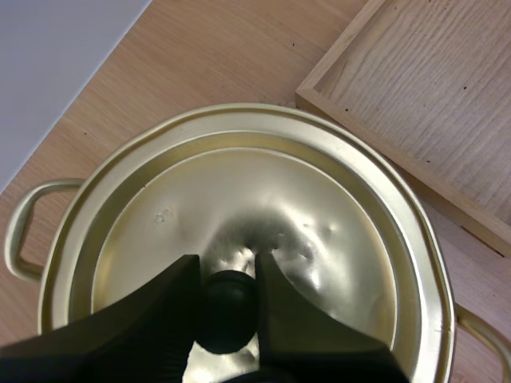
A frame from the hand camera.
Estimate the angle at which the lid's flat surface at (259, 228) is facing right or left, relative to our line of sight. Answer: Left by 7°.
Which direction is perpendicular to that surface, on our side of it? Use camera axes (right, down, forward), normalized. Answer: [-0.14, -0.09, -0.99]
